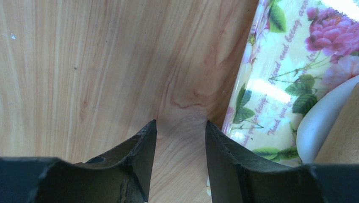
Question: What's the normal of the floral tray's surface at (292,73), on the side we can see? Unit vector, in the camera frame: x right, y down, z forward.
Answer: x=-0.13, y=0.47, z=-0.87

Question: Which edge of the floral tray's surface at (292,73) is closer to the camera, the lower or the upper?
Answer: Upper.

